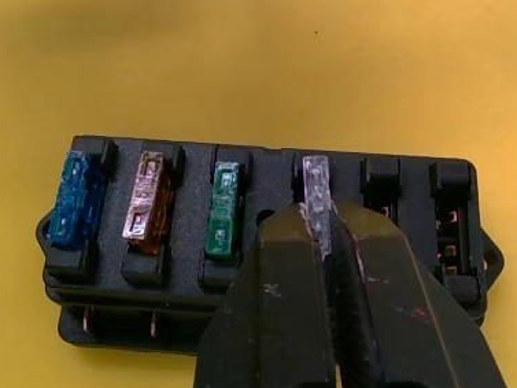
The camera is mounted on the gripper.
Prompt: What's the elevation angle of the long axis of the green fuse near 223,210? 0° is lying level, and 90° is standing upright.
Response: 2 deg

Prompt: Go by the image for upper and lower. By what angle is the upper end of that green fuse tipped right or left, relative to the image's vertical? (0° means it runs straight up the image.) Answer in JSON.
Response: {"direction": "right", "degrees": 6}

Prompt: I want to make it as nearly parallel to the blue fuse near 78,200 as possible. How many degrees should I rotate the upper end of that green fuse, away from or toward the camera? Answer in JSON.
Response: {"turn": "away", "degrees": 4}

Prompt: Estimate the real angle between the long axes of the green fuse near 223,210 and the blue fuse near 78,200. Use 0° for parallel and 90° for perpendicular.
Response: 5 deg

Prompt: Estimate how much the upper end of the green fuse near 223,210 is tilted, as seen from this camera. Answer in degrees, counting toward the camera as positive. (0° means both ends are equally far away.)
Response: -20

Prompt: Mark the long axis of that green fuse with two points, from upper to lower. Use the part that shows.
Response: 228,162 and 218,258

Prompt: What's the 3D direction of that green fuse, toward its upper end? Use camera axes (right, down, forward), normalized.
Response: [0.07, -0.93, 0.37]

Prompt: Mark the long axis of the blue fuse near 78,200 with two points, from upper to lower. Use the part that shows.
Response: 87,152 and 69,249

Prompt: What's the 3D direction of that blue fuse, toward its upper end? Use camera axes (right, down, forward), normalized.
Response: [0.01, -0.90, 0.43]

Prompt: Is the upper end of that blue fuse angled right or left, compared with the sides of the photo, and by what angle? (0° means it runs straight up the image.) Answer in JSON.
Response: {"direction": "right", "degrees": 10}

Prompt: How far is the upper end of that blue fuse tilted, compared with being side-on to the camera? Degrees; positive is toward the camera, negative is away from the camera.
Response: -23

